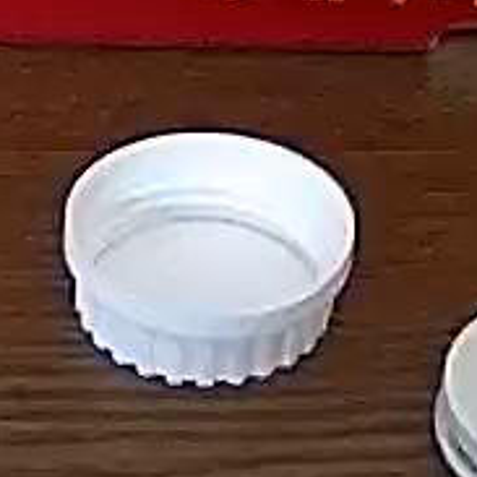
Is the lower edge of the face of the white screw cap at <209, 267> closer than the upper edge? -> Yes
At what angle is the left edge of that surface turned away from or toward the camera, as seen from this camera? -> Toward by 2°
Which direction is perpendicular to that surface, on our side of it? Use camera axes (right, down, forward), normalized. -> [0.04, -0.72, -0.70]
